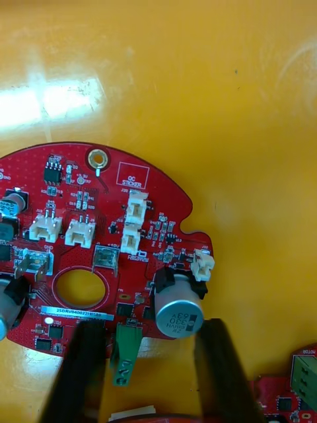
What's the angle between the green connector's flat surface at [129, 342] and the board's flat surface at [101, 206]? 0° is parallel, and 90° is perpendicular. 59°.
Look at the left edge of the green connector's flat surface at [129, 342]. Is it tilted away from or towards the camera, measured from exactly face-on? Towards.
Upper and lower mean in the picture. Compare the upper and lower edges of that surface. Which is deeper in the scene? Upper.
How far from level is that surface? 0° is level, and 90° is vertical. 54°.
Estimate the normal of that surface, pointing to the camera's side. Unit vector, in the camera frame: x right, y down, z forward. x=0.26, y=-0.63, z=-0.73
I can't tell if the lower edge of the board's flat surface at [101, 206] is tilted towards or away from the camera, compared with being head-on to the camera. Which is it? Away.
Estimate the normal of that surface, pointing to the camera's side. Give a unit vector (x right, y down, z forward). x=0.09, y=0.32, z=-0.94
